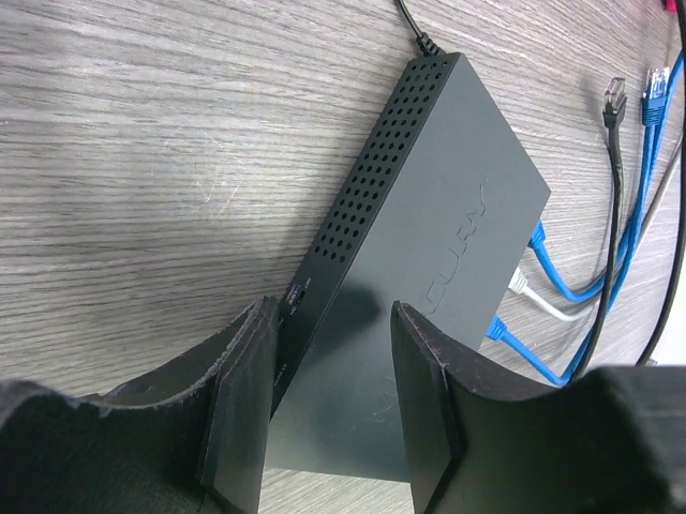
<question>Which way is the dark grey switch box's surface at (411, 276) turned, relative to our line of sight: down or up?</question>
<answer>Down</answer>
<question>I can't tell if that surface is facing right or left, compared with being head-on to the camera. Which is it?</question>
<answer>Right</answer>
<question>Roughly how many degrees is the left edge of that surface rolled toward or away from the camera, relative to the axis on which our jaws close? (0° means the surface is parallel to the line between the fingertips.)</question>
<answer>35° toward</answer>
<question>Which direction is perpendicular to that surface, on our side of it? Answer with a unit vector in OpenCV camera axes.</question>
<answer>x=0.58, y=0.22, z=-0.78</answer>
